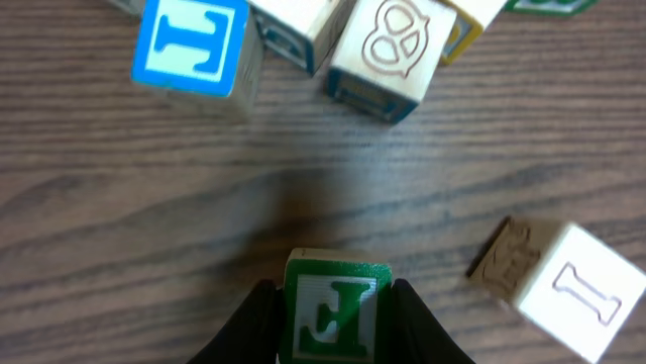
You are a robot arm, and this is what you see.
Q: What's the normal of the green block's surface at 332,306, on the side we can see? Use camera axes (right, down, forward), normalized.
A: (-0.03, -0.13, -0.99)
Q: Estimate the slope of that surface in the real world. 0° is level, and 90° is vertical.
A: 5°
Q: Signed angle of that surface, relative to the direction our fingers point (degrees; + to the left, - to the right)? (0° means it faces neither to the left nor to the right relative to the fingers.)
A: 2
